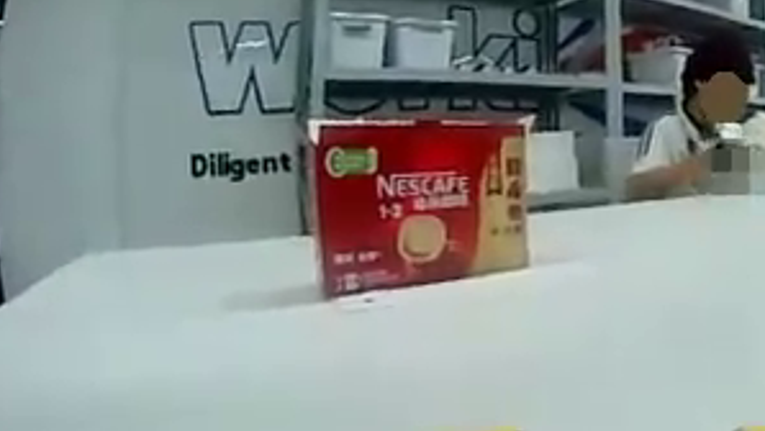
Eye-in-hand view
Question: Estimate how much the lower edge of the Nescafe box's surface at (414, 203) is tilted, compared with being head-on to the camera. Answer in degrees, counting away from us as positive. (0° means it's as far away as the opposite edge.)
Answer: 5

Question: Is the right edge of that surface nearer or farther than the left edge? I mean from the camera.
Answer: farther

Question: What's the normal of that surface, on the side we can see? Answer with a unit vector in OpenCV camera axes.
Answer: [0.28, 0.09, -0.95]

